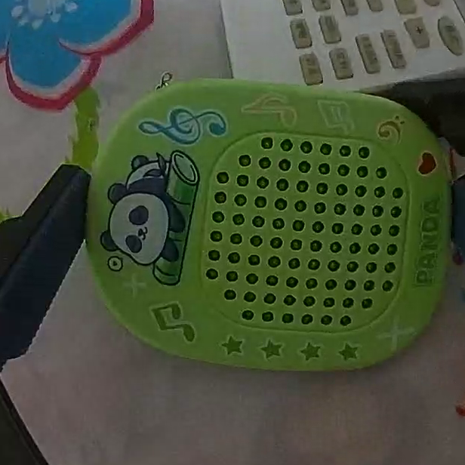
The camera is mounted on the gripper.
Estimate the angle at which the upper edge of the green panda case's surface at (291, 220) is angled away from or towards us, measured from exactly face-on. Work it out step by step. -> Normal (right, down, forward): [-0.04, 0.07, -1.00]
Result: 3° towards us
